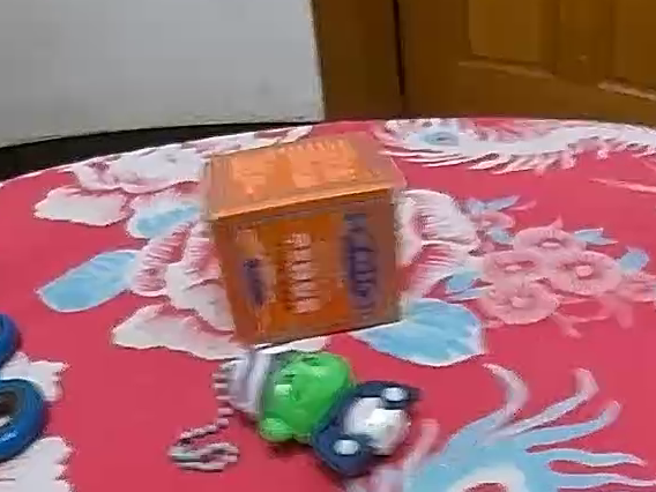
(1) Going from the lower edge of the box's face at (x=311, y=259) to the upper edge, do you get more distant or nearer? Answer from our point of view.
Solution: nearer
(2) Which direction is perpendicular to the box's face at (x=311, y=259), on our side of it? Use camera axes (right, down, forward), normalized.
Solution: (0.15, 0.46, -0.87)
